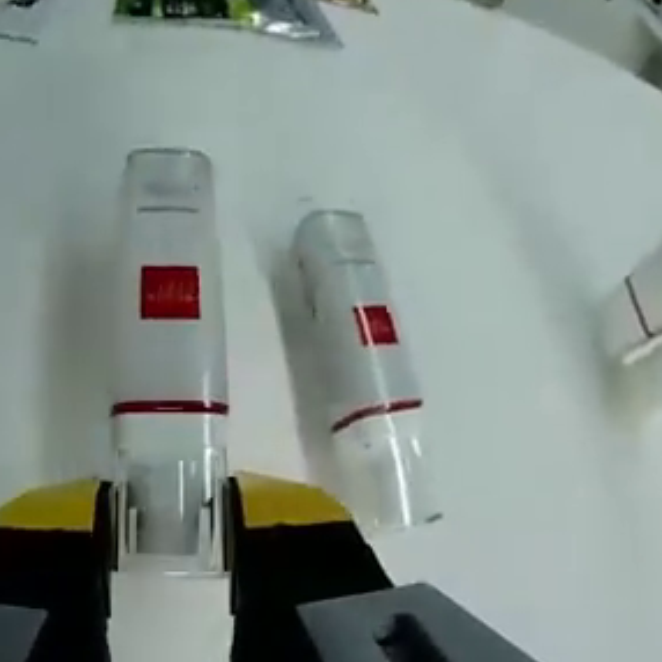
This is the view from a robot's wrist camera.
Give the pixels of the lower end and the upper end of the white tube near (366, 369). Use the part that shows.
(392, 530) and (326, 208)
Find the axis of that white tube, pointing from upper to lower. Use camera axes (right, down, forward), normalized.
x=0.21, y=0.93, z=-0.31
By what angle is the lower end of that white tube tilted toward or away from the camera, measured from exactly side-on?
toward the camera by 14°
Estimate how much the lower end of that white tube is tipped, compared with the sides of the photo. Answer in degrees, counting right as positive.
12
